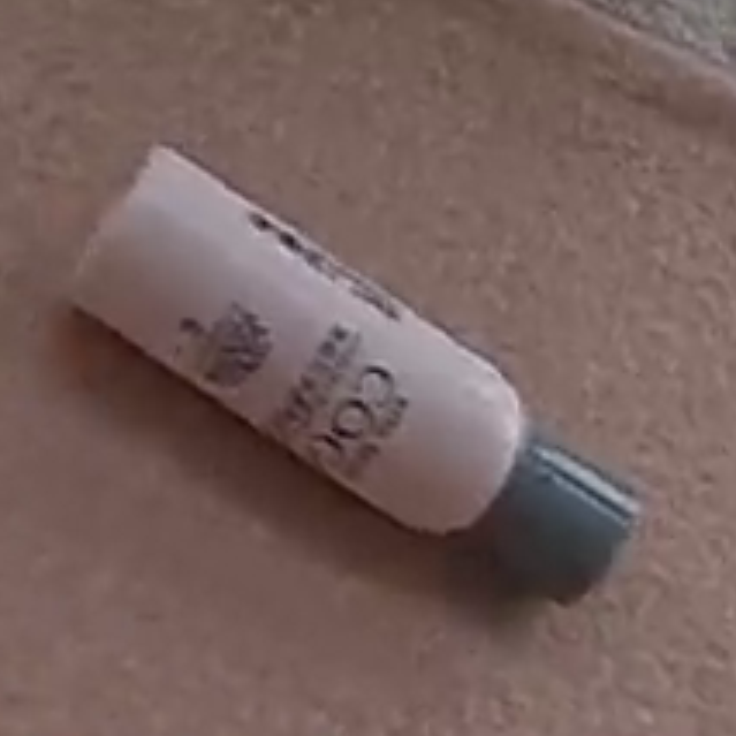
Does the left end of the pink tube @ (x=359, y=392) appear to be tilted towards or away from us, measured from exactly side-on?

Towards.

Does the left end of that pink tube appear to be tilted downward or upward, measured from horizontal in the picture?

Up.

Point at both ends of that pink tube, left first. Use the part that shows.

(x=103, y=214) and (x=609, y=570)

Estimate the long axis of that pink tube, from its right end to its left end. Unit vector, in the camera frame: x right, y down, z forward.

x=-0.81, y=-0.55, z=-0.19

